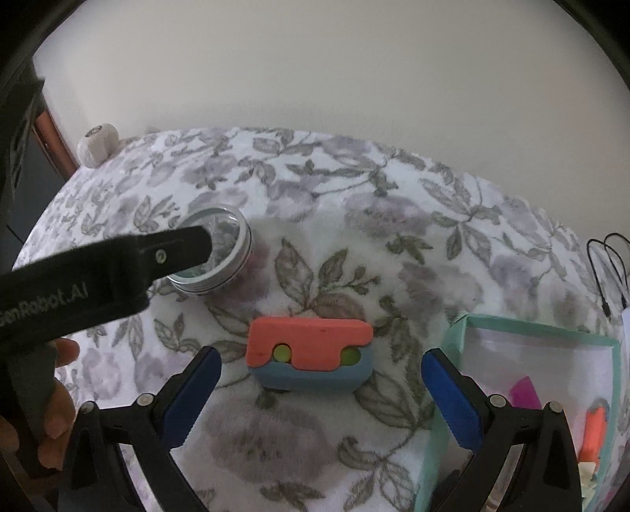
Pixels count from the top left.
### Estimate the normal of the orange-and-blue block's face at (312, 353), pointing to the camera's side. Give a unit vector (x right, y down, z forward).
[-0.04, -0.52, -0.85]

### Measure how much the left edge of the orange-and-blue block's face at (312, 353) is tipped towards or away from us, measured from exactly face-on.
Away from us by 3 degrees.

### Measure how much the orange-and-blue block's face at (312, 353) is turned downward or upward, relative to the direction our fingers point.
Upward by 41 degrees.

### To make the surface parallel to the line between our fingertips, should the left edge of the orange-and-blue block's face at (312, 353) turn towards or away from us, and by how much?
Turn it towards us by 2 degrees.

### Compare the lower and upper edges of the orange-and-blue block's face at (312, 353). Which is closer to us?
The lower edge.

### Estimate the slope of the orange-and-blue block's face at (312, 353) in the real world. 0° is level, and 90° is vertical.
3 degrees.

